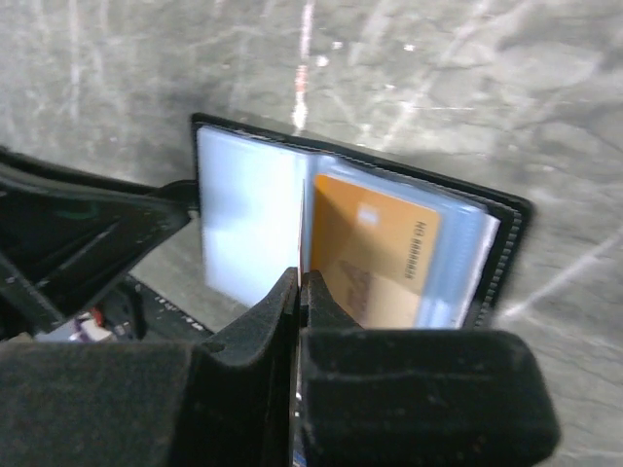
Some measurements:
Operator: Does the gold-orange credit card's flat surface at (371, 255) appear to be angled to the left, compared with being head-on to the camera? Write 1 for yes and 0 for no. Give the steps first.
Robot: Normal (right, down, forward): [-0.53, 0.37, -0.77]
Result: 1
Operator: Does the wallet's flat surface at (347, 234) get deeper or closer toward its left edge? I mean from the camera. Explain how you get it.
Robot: Normal (right, down, forward): [-0.55, 0.35, -0.76]
Result: Deeper.
